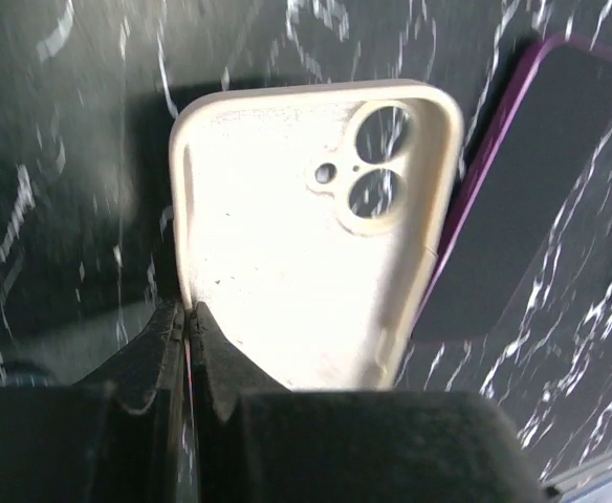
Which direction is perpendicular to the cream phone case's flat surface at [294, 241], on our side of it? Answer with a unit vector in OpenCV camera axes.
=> (0.47, 0.39, -0.79)
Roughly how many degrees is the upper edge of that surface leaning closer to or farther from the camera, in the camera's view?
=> 25 deg closer
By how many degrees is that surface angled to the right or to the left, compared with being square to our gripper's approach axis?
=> 17 deg right
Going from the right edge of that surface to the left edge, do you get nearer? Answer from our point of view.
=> Yes
